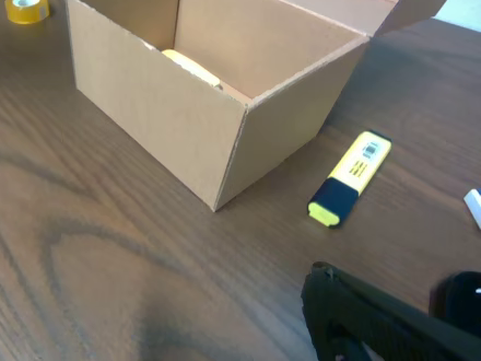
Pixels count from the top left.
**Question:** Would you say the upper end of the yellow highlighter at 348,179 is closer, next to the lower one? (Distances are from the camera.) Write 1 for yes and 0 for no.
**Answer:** 0

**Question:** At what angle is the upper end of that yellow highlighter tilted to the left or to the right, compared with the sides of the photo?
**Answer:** right by 34°

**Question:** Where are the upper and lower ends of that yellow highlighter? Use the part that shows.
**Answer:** 378,134 and 320,222

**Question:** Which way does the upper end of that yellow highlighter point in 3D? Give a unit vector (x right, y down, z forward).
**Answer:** x=0.51, y=-0.56, z=0.65

